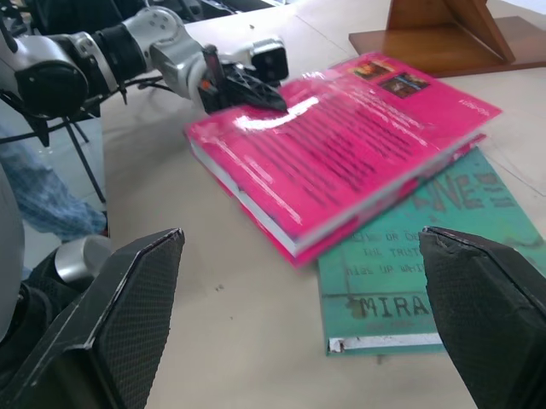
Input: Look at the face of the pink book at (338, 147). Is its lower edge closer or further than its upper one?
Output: Closer
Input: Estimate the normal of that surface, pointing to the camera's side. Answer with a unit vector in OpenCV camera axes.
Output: [-0.04, -0.65, -0.76]
